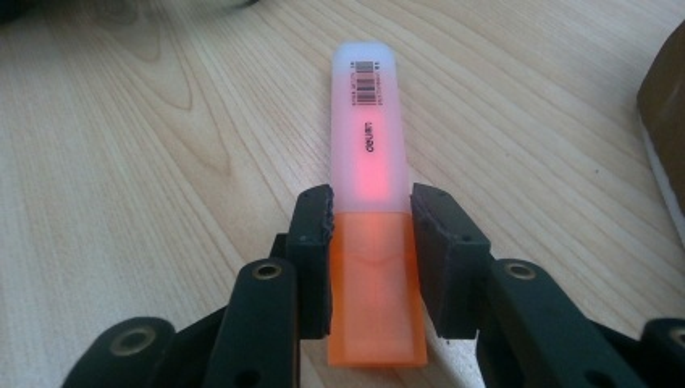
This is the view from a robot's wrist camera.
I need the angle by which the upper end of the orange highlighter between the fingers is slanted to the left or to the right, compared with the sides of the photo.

Left by 3 degrees.

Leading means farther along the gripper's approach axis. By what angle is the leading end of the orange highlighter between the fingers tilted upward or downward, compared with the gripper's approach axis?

Up by 43 degrees.

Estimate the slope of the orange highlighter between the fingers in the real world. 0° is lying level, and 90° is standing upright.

1 degree.

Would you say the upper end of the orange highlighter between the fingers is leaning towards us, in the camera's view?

No.

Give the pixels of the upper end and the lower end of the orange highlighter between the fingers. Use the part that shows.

[360, 41] and [379, 366]

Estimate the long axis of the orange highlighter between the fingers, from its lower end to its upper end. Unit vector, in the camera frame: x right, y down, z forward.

x=-0.01, y=-0.87, z=0.49

